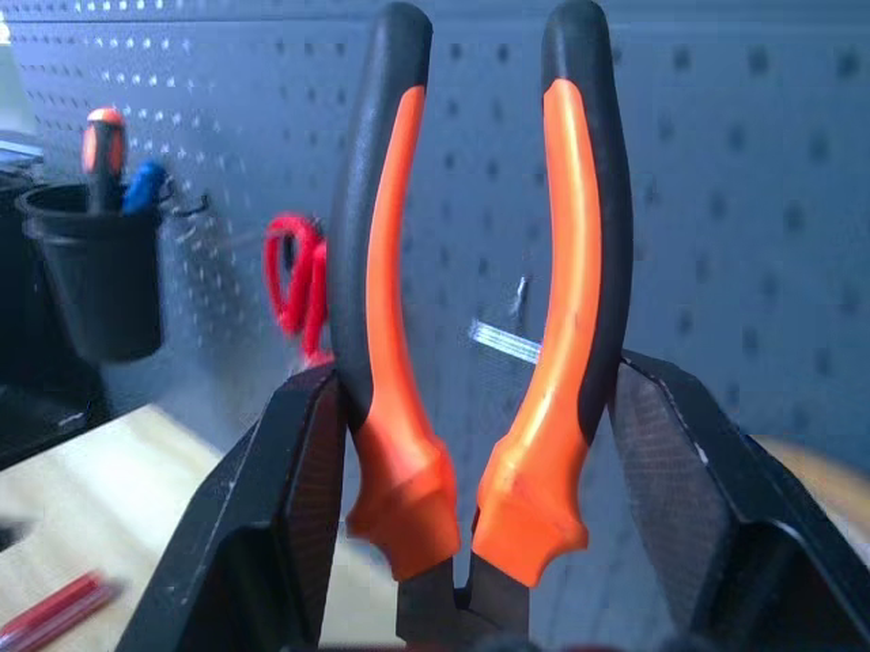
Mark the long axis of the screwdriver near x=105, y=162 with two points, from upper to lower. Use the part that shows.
x=107, y=107 and x=102, y=215
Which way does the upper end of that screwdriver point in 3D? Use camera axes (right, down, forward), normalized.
[0.10, -0.99, -0.09]
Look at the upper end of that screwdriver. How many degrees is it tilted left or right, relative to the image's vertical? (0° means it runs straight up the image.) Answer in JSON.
{"direction": "right", "degrees": 3}
